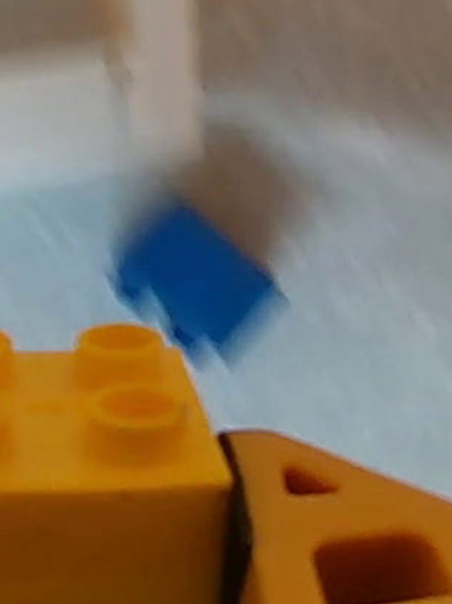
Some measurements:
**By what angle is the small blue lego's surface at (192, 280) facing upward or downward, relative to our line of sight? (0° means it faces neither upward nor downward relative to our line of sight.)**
1° down

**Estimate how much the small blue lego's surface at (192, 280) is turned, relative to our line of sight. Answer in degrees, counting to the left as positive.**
-8

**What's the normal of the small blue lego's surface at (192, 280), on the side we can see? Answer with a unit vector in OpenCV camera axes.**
[0.17, 0.03, -0.98]

